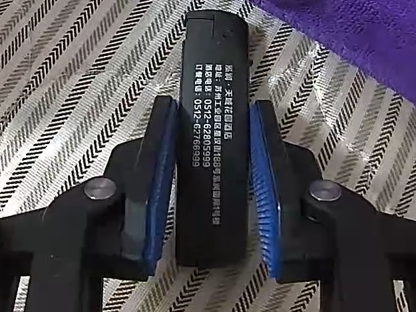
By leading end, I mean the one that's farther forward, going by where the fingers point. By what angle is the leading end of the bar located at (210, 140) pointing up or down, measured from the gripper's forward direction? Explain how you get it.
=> Ends: upper (211, 9); lower (209, 269)
Axis, lower to upper (right, down, forward): (0.01, -1.00, 0.09)
Fingers: (0.01, -0.59, 0.81)
Result: up by 49°
